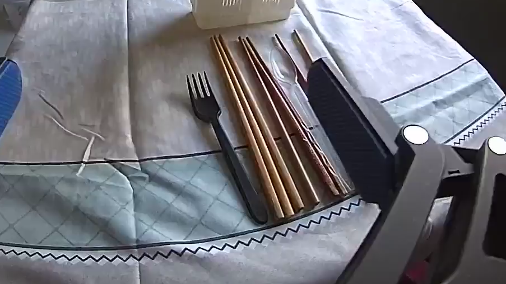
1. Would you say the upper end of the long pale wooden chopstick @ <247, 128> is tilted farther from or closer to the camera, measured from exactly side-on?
Farther.
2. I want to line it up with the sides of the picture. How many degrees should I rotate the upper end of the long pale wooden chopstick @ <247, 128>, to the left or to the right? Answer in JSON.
{"turn": "right", "degrees": 20}
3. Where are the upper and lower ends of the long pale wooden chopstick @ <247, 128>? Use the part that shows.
<212, 36> and <279, 218>
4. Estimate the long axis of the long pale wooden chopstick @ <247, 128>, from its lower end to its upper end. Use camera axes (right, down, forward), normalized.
[-0.31, -0.81, 0.50]
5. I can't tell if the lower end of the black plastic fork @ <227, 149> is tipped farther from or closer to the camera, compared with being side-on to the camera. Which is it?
Closer.
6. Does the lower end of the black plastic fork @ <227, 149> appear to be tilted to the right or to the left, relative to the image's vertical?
Right.
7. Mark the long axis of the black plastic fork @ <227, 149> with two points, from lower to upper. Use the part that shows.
<264, 223> and <191, 74>
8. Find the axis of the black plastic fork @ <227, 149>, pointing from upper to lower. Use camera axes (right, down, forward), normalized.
[0.43, 0.79, -0.43]
